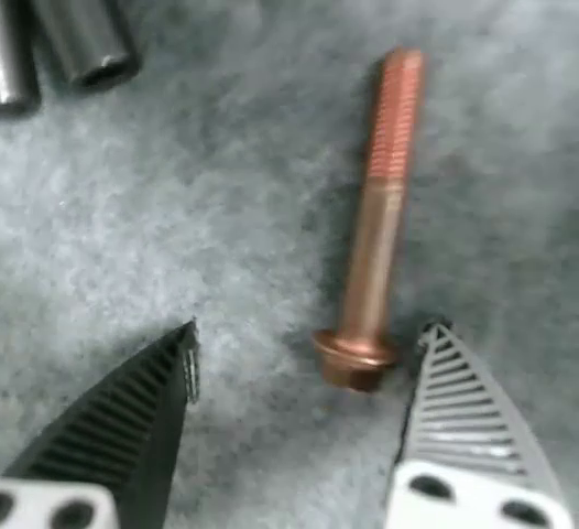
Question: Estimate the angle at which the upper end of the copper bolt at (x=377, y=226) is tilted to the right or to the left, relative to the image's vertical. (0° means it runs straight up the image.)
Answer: 9° right.

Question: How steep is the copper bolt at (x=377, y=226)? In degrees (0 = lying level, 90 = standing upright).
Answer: 4°.

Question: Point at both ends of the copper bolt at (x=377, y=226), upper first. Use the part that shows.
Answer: (x=406, y=49) and (x=351, y=389)

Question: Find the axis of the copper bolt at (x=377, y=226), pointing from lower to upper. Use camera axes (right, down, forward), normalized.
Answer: x=0.14, y=-0.99, z=-0.10

